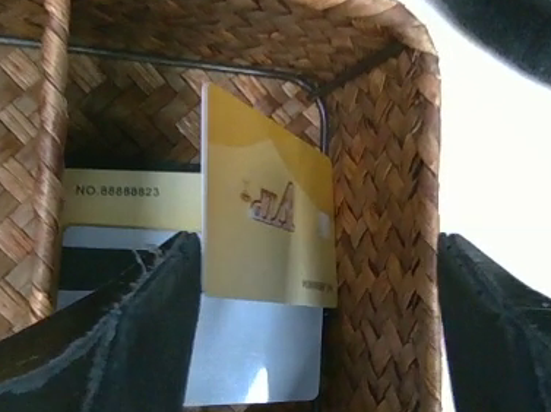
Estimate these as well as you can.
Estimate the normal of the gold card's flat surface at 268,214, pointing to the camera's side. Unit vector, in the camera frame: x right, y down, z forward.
(0.85, -0.03, -0.52)
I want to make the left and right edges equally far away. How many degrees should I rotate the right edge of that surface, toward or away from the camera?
turn it 58° toward the camera
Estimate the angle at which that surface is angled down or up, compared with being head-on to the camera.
3° up
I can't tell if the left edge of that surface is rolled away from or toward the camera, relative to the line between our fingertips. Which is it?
toward
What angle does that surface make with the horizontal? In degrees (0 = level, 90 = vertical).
38°
